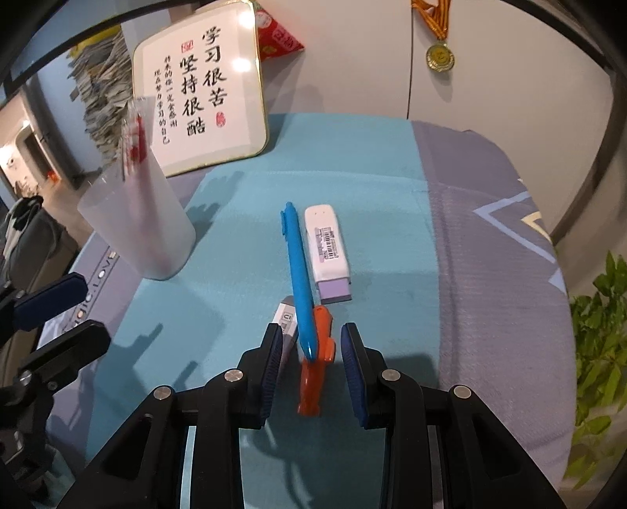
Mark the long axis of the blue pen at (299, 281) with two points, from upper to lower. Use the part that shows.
(287, 202) and (312, 360)

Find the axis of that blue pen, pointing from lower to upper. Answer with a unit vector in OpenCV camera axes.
(-0.16, -0.72, 0.68)

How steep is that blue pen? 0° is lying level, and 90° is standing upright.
6°.

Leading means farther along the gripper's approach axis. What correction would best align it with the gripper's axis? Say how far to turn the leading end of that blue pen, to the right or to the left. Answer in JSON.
{"turn": "right", "degrees": 11}

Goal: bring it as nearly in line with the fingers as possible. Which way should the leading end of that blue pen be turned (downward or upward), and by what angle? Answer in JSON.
{"turn": "down", "degrees": 35}

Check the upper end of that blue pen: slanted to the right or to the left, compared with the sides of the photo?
Left.

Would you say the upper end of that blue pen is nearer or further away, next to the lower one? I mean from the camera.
Further away.

